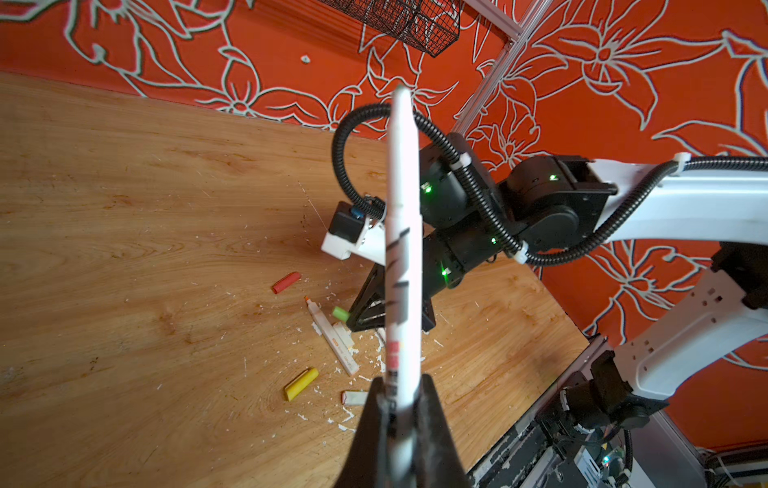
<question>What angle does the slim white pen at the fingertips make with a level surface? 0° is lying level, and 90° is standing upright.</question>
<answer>38°</answer>
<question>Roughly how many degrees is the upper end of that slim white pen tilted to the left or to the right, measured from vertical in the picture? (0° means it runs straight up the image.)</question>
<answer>0°</answer>
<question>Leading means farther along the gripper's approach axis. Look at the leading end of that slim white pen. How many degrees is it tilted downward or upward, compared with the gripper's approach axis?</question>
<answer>61° up</answer>
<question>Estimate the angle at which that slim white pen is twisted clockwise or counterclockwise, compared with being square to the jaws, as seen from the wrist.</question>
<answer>1° CW</answer>
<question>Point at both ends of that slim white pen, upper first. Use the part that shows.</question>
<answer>(404, 86) and (403, 487)</answer>
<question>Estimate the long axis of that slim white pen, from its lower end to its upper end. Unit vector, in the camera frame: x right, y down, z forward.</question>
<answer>x=0.01, y=-1.00, z=0.01</answer>
